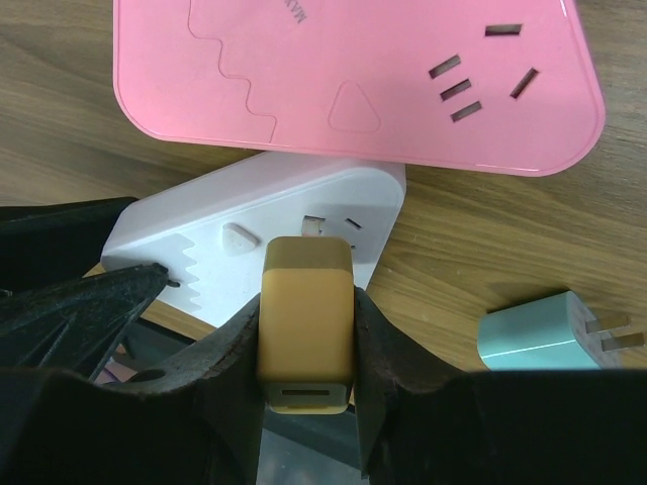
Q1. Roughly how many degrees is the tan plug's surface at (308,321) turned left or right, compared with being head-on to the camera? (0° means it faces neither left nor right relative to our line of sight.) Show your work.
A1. Normal (right, down, forward): [0.04, -0.51, -0.86]
Result: 0 degrees

